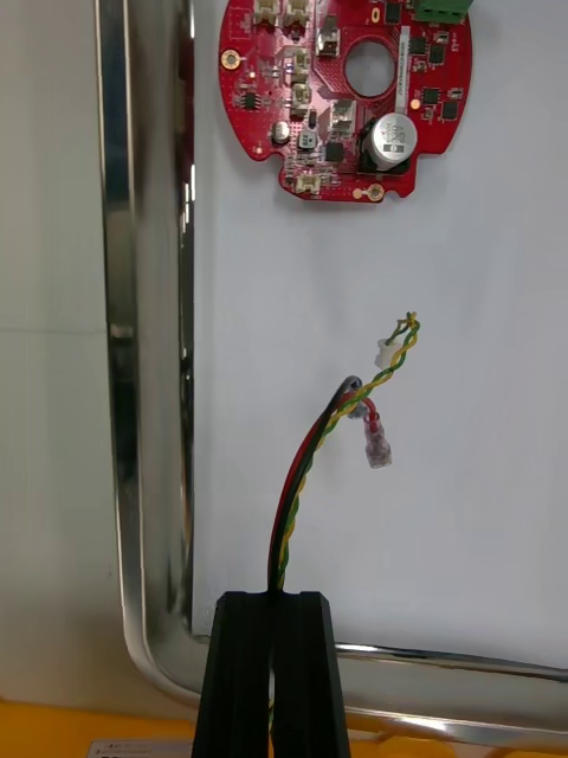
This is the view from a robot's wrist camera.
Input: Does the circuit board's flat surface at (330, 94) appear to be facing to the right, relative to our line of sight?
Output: Yes.
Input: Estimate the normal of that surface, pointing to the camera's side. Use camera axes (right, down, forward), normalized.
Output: (0.09, 0.23, -0.97)
